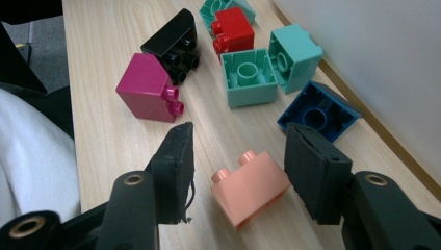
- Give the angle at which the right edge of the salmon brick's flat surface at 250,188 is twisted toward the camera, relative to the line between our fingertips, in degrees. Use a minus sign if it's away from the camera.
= 4
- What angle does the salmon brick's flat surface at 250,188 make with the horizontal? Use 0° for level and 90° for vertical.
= 1 deg
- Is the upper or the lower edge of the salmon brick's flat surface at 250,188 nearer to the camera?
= lower
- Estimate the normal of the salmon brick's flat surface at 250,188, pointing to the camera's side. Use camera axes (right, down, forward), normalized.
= x=-0.06, y=-0.49, z=-0.87
